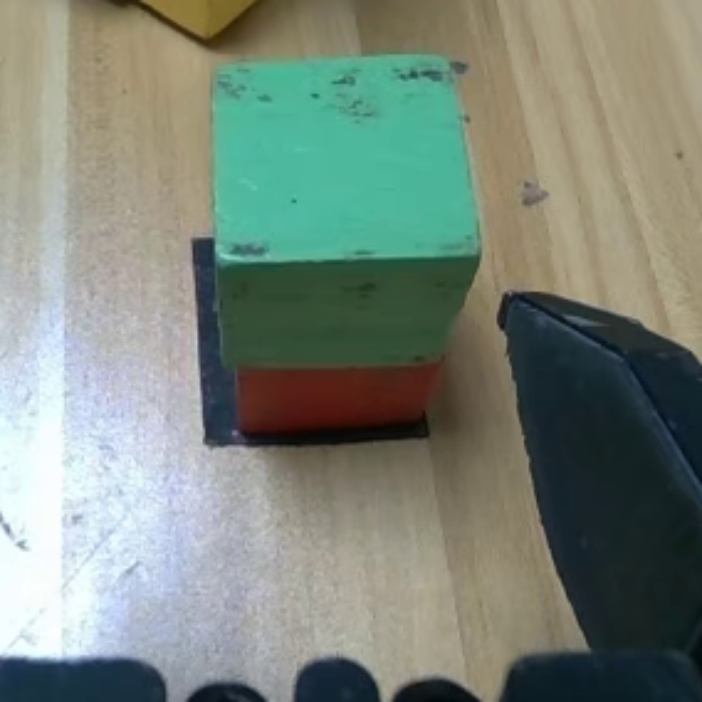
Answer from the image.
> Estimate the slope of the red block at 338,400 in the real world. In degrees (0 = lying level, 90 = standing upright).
1 degree
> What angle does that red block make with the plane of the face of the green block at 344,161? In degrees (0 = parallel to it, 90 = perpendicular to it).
1 degree
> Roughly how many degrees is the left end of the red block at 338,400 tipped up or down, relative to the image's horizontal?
Down by 4 degrees
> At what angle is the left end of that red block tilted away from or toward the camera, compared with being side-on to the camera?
Toward by 7 degrees
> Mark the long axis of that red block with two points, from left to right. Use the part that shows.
237,406 and 444,393
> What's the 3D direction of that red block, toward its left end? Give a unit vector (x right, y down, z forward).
(-0.99, 0.07, -0.13)
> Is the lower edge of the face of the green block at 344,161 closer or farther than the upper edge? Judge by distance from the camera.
Closer
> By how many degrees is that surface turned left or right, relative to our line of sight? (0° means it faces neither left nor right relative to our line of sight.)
Right by 7 degrees
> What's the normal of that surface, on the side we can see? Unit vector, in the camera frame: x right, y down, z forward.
(0.11, -0.43, -0.90)
